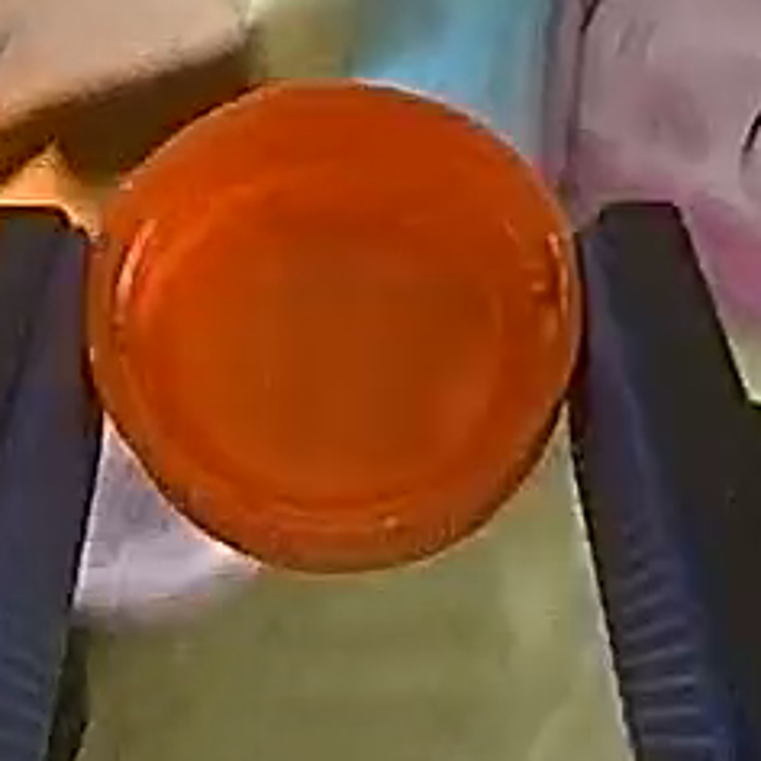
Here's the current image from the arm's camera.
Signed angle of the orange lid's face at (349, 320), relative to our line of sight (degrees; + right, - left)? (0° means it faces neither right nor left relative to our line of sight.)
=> -3
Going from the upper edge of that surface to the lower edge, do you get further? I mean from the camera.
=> no
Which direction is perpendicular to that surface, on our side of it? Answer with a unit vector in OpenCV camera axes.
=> [-0.04, -0.24, -0.97]
